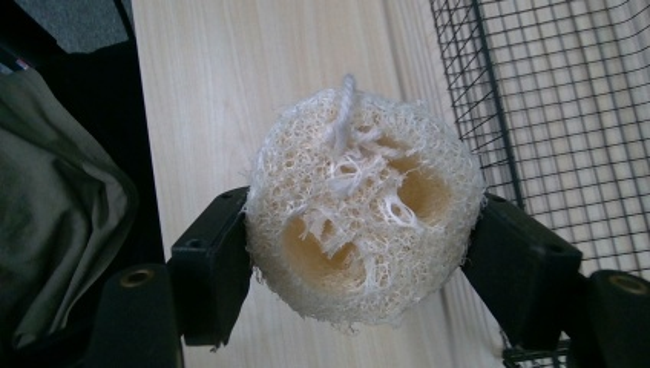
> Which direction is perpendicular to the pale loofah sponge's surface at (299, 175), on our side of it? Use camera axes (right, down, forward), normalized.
(-0.01, 0.23, -0.97)
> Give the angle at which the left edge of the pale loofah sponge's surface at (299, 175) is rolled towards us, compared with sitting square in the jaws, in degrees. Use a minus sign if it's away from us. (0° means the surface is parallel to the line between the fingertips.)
-1
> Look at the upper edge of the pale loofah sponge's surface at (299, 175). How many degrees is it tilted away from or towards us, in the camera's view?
Towards by 12°
